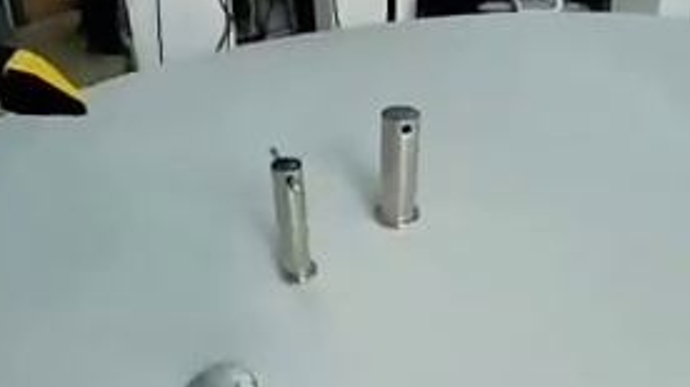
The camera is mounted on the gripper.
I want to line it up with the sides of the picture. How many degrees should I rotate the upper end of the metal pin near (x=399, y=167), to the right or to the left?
Turn it to the left by 2 deg.

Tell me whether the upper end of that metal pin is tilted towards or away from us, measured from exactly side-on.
Towards us.

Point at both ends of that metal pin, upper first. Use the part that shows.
(x=400, y=105) and (x=396, y=228)

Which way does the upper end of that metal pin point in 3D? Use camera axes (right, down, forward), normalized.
x=-0.02, y=-0.84, z=-0.54

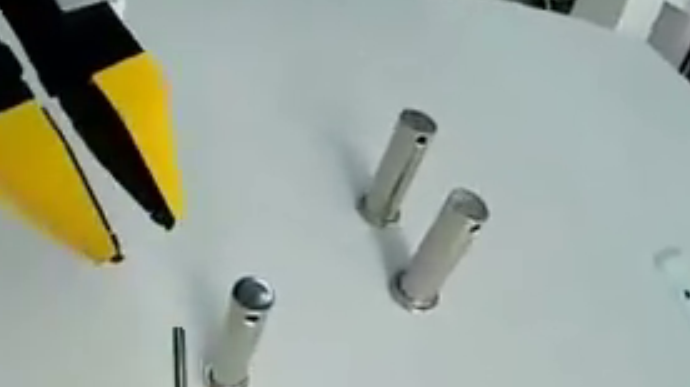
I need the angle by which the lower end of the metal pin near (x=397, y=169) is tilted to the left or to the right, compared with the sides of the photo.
To the left by 24 deg.

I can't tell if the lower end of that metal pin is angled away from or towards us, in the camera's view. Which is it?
Away from us.

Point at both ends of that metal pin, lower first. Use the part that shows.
(x=371, y=224) and (x=422, y=112)

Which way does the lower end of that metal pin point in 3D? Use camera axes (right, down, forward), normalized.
x=-0.30, y=0.72, z=0.63

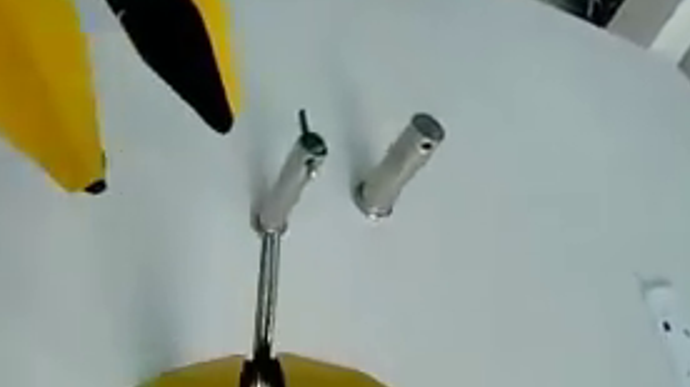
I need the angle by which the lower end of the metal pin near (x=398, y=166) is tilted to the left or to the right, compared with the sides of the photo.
To the left by 39 deg.

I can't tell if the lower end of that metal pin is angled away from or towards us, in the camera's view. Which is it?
Away from us.

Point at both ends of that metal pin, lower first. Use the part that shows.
(x=361, y=211) and (x=435, y=119)

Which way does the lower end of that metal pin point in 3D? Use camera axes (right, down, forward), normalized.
x=-0.45, y=0.58, z=0.68

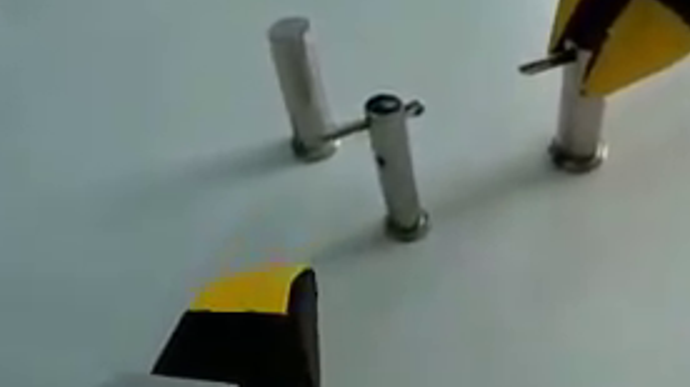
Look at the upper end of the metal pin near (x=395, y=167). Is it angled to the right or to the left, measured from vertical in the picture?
To the left.

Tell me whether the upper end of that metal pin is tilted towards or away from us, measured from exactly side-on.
Towards us.

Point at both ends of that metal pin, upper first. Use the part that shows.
(x=383, y=94) and (x=409, y=240)

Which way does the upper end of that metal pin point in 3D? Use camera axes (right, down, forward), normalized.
x=-0.18, y=-0.67, z=-0.72

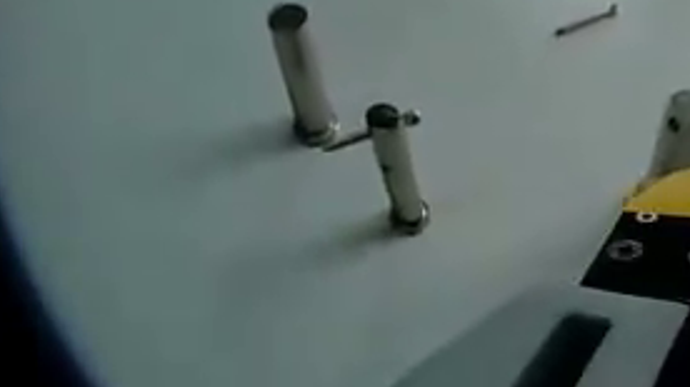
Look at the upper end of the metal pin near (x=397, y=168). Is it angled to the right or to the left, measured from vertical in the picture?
To the left.

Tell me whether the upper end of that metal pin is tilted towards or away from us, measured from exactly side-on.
Towards us.

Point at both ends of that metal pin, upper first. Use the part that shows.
(x=382, y=103) and (x=415, y=233)

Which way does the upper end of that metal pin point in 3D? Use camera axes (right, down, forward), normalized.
x=-0.20, y=-0.57, z=-0.79

